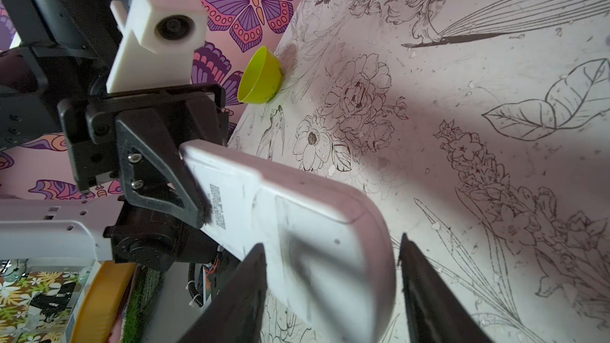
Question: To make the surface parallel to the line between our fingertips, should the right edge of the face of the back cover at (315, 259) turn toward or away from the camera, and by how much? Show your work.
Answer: Normal (right, down, forward): (-0.68, 0.35, -0.64)
Line between the fingertips: (1.00, 0.01, -0.10)
Result: Turn it away from the camera by 38 deg

